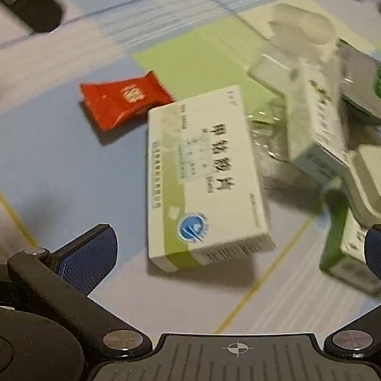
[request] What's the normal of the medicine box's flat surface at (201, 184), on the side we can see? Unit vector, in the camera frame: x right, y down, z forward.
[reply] [-0.35, -0.48, -0.80]
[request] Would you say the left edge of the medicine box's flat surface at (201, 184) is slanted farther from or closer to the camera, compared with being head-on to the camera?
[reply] Farther from the camera.
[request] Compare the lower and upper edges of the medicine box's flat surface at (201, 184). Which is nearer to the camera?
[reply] The lower edge.
